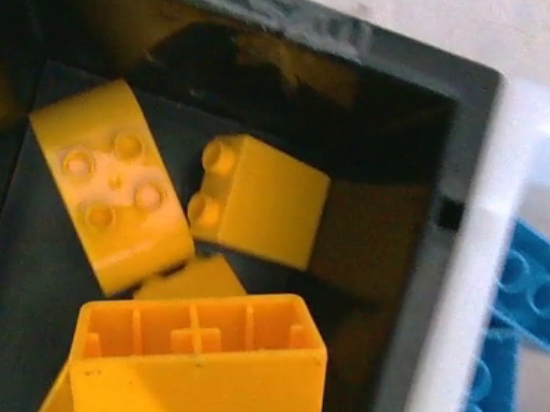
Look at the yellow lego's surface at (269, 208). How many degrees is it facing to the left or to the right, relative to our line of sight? right by 40°
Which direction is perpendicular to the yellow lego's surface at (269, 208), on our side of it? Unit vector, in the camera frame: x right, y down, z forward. [0.64, 0.09, -0.76]
